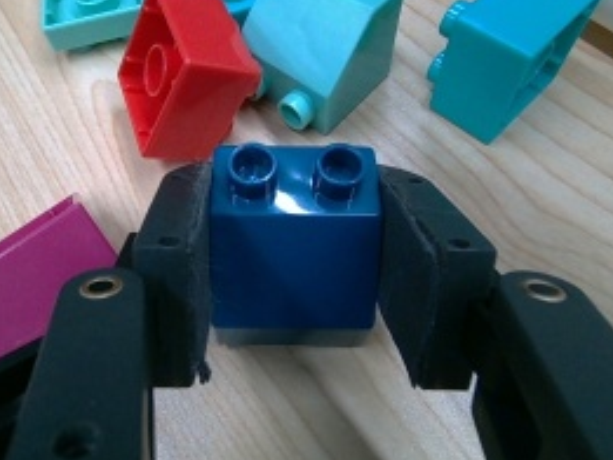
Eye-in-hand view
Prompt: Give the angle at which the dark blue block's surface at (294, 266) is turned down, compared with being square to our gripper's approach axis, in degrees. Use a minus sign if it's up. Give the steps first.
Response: Normal (right, down, forward): (0.05, 0.25, -0.97)
Fingers: (-0.11, -0.38, 0.92)
Result: -8

